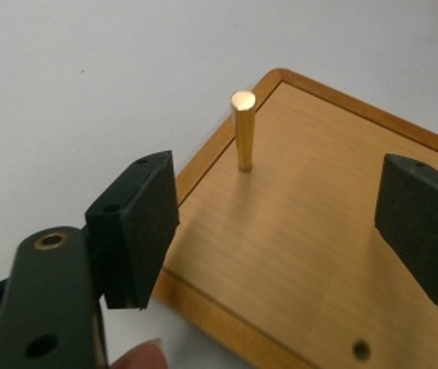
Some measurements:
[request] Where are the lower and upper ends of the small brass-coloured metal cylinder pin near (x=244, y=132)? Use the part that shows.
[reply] (x=245, y=171) and (x=243, y=91)
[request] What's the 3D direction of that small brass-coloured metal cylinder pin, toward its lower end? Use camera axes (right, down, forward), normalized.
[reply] x=0.08, y=0.54, z=0.84
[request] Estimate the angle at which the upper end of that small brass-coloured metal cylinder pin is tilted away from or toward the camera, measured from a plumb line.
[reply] Away by 2 degrees
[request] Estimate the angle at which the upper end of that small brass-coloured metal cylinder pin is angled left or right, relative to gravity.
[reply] Left by 2 degrees
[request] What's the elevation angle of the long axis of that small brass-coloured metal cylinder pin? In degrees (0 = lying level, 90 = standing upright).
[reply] 87 degrees
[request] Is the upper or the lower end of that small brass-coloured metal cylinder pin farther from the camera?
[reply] Lower
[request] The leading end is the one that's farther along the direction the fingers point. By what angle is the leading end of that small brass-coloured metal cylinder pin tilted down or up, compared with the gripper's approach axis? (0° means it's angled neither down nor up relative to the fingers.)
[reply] Down by 50 degrees
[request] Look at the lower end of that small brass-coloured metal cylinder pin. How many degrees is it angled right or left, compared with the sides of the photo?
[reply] Right by 1 degree
